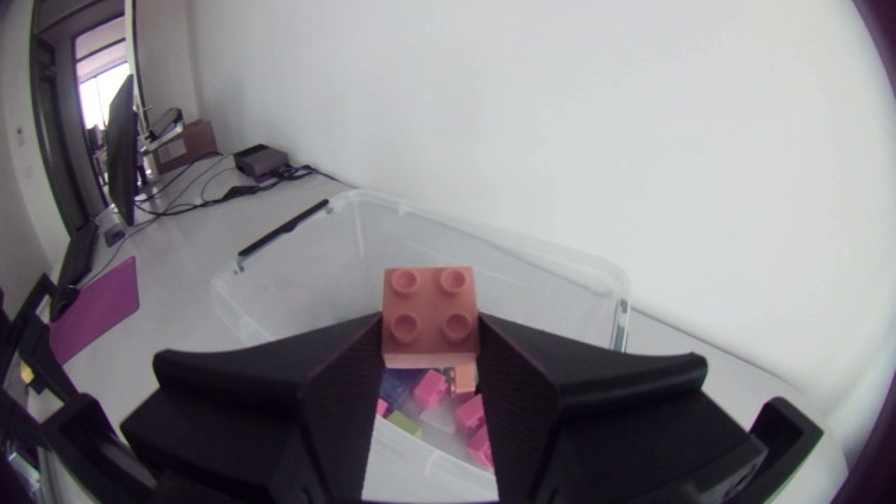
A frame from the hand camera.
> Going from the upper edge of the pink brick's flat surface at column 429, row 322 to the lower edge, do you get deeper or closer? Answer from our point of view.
closer
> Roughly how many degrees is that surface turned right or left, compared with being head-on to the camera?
5 deg left
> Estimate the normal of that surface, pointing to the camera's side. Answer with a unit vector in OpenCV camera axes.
(-0.03, -0.43, -0.90)
